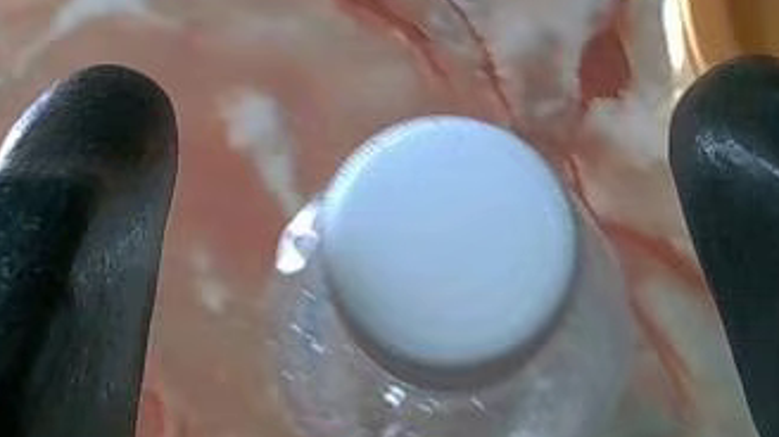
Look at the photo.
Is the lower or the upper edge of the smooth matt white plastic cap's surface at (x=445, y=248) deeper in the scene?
Upper
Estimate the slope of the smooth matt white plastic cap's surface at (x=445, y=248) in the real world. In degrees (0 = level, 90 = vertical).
2 degrees
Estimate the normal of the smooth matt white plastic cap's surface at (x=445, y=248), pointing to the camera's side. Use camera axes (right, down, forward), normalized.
[-0.03, -0.29, -0.96]
